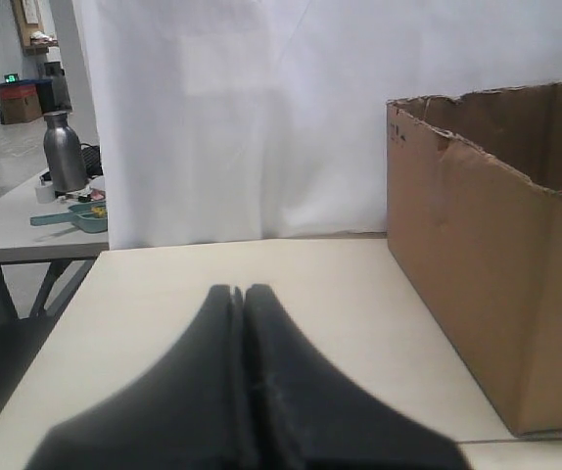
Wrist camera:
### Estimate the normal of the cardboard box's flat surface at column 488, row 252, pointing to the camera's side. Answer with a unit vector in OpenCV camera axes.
[-0.99, 0.12, -0.05]

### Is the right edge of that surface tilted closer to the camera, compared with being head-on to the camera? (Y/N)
Y

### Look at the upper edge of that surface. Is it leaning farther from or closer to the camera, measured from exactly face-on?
closer

